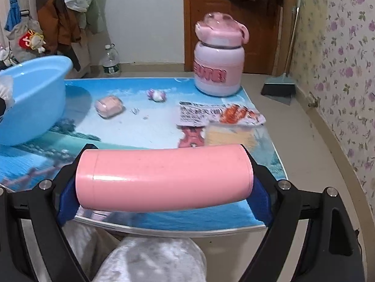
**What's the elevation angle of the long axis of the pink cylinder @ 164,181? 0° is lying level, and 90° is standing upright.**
4°.

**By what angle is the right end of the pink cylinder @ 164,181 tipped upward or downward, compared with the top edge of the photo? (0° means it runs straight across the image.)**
Upward by 2°.

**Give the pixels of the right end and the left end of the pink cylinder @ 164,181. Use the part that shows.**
252,170 and 75,178

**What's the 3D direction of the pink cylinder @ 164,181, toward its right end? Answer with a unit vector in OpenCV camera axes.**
x=0.98, y=-0.04, z=0.20

